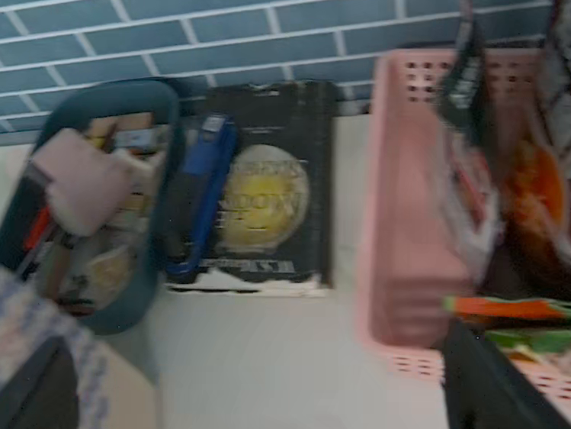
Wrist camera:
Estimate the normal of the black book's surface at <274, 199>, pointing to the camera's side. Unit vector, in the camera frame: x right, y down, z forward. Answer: x=-0.18, y=-0.48, z=-0.86
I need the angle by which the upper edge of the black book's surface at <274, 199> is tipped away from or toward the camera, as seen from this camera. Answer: Away by 31°
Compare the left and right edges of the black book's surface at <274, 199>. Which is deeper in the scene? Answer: Left
